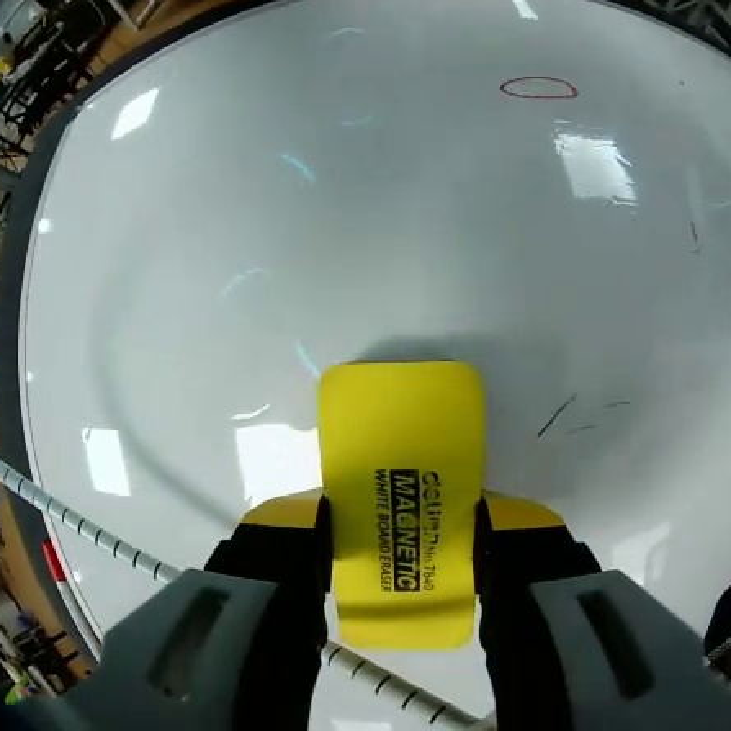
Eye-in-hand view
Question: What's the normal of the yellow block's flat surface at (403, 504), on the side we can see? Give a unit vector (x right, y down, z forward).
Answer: (-0.10, -0.05, -0.99)

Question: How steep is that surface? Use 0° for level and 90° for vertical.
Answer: 3 degrees

